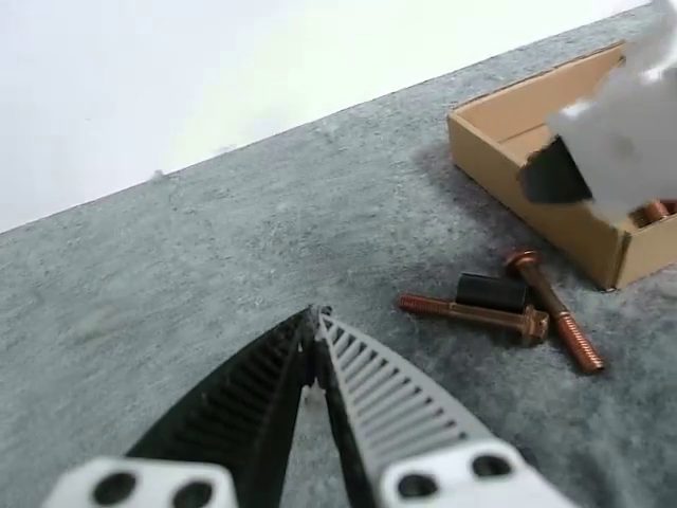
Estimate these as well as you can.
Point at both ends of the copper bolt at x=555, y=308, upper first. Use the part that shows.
x=516, y=250 and x=597, y=372

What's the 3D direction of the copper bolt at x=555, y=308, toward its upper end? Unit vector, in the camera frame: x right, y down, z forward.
x=-0.20, y=-0.69, z=0.69

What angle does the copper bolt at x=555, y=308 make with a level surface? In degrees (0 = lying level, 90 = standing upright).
5 degrees

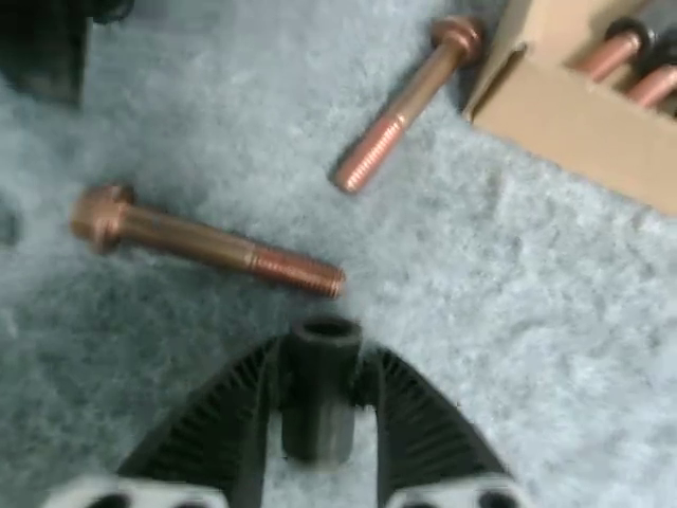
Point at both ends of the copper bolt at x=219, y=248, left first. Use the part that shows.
x=75, y=206 and x=343, y=284

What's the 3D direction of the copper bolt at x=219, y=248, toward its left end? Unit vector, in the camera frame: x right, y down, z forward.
x=-0.95, y=-0.29, z=-0.09

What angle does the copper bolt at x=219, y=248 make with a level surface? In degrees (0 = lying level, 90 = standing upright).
2 degrees

